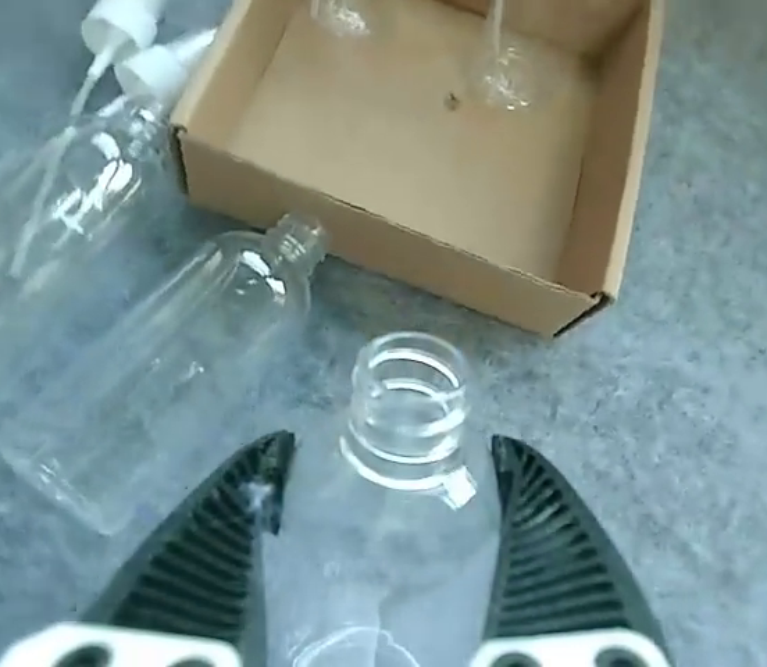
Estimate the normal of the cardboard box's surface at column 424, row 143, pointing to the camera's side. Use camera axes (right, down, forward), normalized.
[0.19, -0.33, -0.92]
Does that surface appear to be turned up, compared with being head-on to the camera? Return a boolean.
true
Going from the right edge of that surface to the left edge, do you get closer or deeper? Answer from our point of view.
closer
